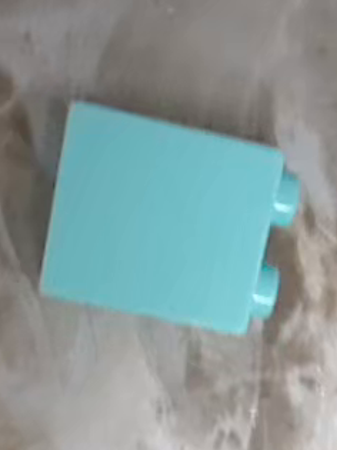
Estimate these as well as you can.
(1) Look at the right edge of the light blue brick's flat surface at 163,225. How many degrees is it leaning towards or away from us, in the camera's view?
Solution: 2 degrees away from us.
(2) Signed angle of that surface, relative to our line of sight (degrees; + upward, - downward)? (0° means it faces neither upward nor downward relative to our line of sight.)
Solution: -5
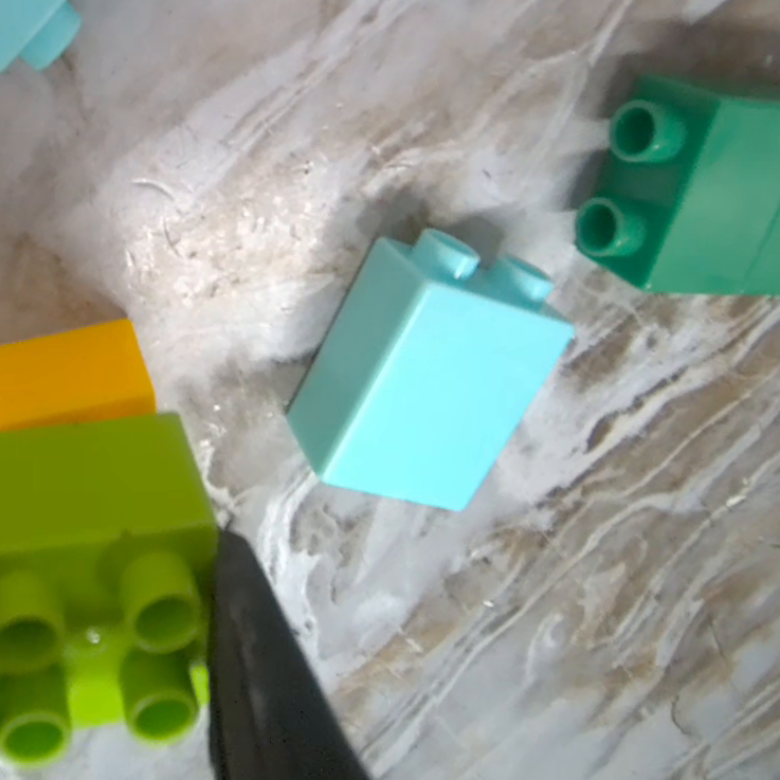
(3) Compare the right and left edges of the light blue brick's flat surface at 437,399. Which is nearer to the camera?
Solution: The left edge.
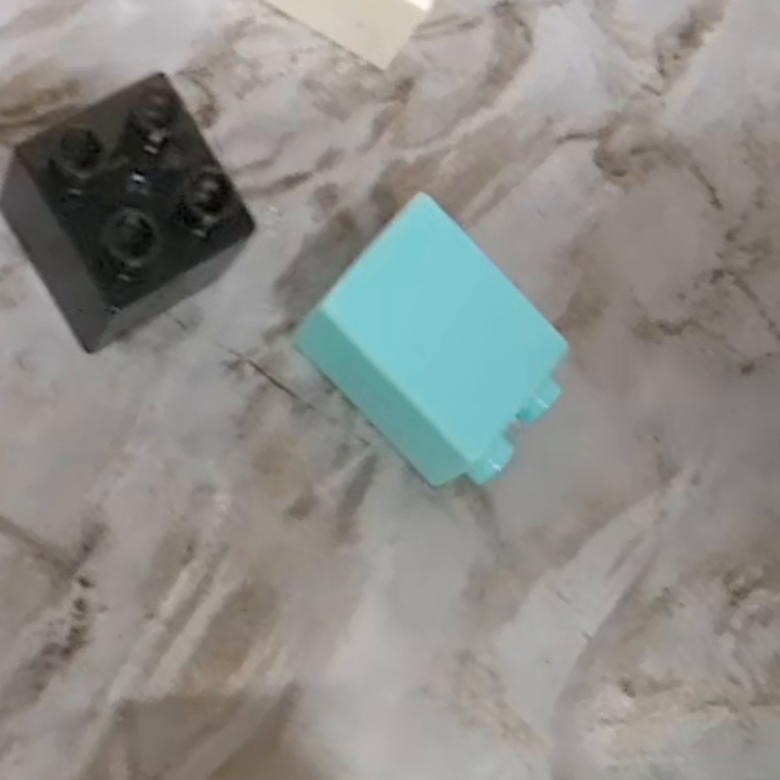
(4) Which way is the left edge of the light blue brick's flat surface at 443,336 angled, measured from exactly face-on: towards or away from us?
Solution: Towards us.
